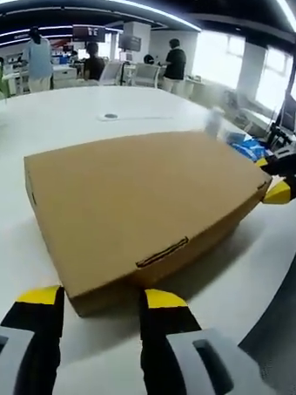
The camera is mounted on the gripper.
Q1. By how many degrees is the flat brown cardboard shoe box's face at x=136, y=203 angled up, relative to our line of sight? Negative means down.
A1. 44

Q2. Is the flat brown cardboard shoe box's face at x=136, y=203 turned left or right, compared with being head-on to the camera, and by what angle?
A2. 13 deg right

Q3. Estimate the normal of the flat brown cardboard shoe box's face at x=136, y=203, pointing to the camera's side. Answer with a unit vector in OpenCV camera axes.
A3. [0.20, -0.71, -0.68]

